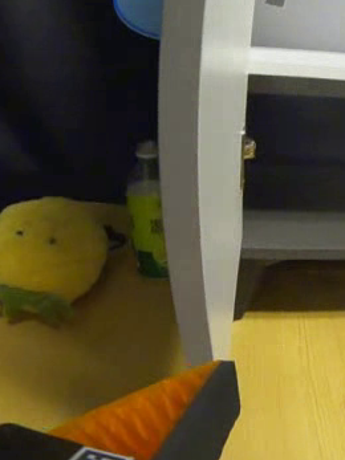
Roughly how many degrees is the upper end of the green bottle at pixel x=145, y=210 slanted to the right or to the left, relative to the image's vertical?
To the left by 3 degrees.
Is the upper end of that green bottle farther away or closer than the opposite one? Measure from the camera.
Closer.
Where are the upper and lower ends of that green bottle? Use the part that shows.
x=144, y=141 and x=151, y=279
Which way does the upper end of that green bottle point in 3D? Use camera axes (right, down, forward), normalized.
(-0.04, -0.98, -0.21)
